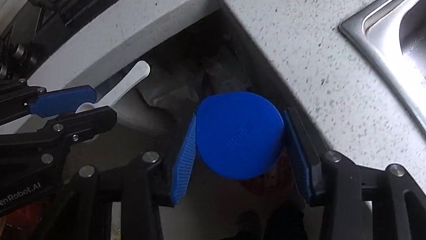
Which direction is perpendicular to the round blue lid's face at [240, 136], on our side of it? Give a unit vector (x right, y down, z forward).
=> [-0.18, -0.14, -0.97]
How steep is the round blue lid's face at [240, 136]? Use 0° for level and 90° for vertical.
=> 8 degrees
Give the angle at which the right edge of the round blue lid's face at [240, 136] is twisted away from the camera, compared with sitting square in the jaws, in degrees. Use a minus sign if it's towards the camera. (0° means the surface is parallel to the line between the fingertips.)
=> -4
